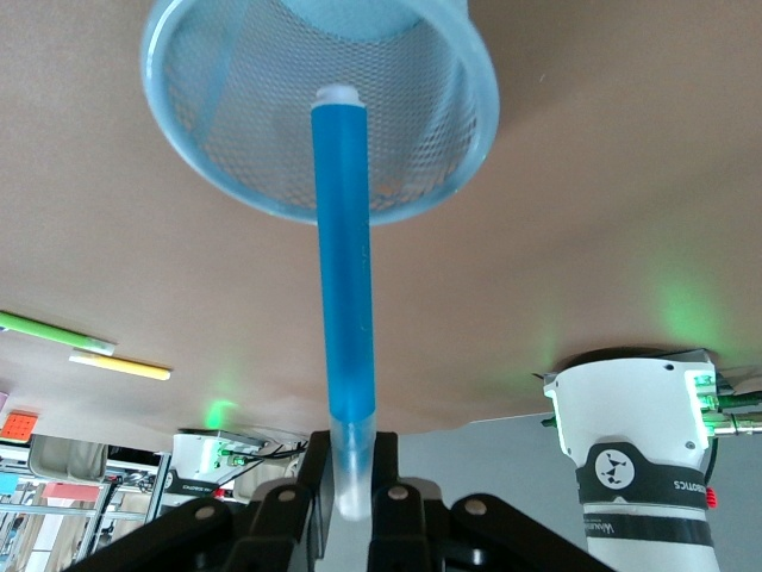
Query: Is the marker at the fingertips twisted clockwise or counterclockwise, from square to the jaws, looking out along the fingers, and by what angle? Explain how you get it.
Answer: Ends: lower x=357, y=520; upper x=335, y=85
Axis, upper to lower (right, down, forward): [0.03, 0.97, 0.24]
Fingers: [0.00, -0.11, 0.99]
Result: 1 degree counterclockwise.
